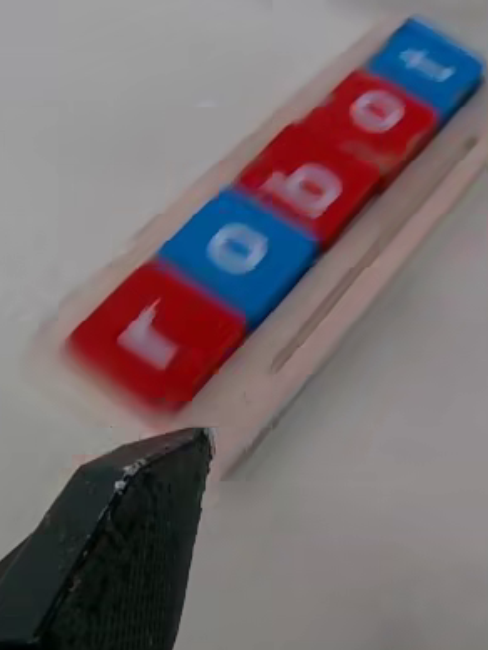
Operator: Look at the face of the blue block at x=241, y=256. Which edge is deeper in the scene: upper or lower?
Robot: upper
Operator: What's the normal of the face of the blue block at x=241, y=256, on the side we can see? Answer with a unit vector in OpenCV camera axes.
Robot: x=-0.01, y=-0.51, z=-0.86
